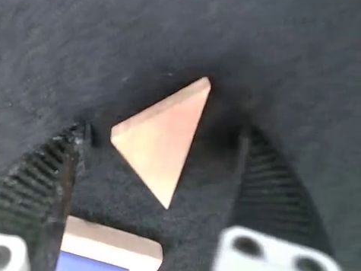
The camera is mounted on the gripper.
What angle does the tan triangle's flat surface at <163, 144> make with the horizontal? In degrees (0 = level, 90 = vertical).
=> 5°.
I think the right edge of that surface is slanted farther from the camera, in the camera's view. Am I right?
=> Yes.
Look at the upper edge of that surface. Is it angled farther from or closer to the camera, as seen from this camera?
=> Closer.
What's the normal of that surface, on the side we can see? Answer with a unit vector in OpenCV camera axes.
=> [0.19, 0.52, -0.83]
